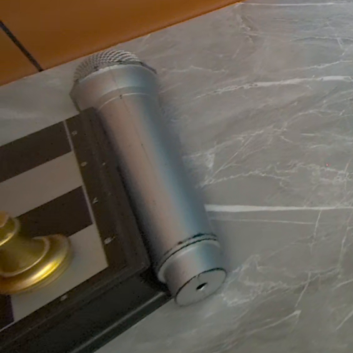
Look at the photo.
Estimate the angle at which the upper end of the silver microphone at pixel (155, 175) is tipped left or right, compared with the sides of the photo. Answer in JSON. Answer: {"direction": "left", "degrees": 21}
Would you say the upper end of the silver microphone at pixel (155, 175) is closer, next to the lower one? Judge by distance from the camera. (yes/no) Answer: no
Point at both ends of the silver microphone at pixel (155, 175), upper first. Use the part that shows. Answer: (106, 50) and (204, 298)
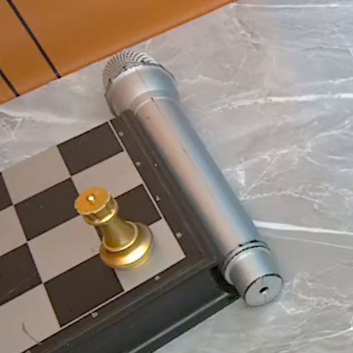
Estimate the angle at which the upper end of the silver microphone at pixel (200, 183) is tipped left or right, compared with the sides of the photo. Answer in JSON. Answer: {"direction": "left", "degrees": 32}
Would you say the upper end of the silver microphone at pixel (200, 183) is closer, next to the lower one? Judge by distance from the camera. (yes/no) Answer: no
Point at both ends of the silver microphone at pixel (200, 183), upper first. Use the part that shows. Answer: (119, 52) and (273, 300)
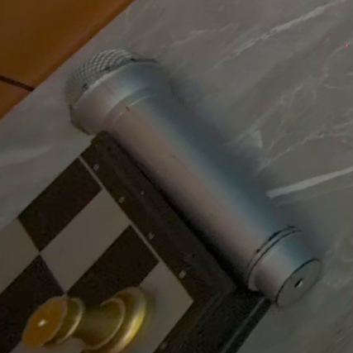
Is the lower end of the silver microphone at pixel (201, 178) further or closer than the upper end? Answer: closer
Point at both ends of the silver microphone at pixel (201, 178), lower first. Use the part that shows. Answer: (307, 290) and (88, 58)
